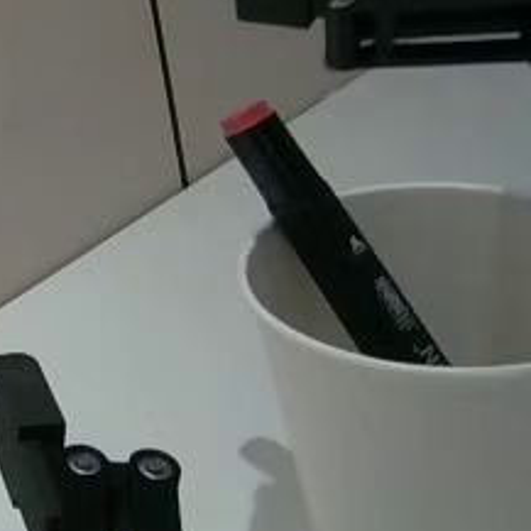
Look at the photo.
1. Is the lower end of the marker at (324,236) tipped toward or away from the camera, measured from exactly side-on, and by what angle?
away by 10 deg
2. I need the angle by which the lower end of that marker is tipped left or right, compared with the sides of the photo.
right by 34 deg
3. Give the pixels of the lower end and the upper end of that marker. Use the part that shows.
(416,375) and (241,111)
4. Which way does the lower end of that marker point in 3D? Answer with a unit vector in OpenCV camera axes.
(0.48, 0.86, 0.17)
